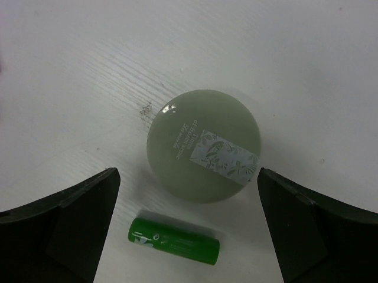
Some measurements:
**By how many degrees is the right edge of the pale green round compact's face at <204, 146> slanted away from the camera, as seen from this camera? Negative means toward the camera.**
4

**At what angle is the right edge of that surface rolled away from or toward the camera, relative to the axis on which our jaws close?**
1° away from the camera.

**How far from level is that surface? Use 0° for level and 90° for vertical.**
1°.

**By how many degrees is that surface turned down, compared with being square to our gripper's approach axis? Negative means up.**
-44

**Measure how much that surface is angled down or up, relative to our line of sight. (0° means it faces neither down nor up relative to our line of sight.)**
7° down.

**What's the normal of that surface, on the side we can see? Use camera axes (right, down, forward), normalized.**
[0.01, 0.09, -1.00]

